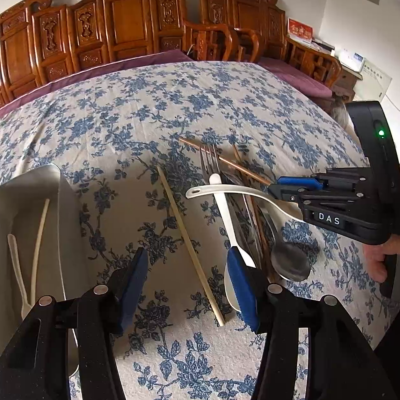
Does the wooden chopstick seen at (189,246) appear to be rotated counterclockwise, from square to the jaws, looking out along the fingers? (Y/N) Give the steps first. Ends: upper (158,165); lower (222,326)
Axis, lower to upper (right, down, forward): [-0.38, -0.79, 0.49]
Fingers: [-0.07, -0.25, 0.97]
Result: Y
